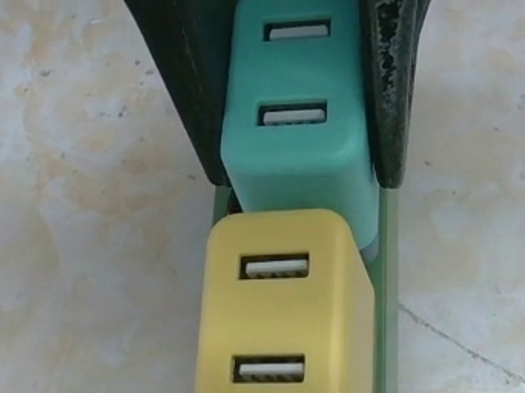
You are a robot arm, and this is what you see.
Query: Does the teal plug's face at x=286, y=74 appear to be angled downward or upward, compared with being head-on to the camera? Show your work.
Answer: Normal (right, down, forward): (-0.20, -0.48, -0.85)
Result: Upward.
